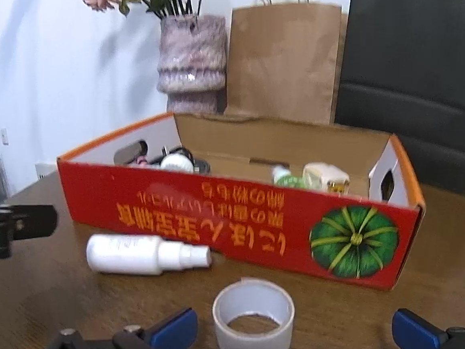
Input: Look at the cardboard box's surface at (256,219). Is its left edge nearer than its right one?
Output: No.
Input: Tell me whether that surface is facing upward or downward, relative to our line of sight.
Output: Down.
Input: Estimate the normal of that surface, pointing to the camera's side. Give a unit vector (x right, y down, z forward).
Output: x=-0.39, y=0.39, z=-0.84
